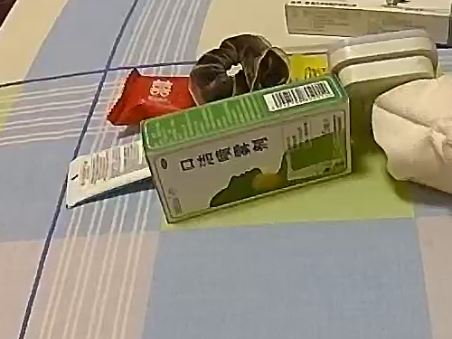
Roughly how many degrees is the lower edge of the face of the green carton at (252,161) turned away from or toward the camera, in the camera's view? 39° away from the camera
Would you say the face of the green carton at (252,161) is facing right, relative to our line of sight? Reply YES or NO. YES
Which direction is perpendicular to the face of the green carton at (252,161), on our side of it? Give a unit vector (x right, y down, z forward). [0.19, 0.62, -0.76]
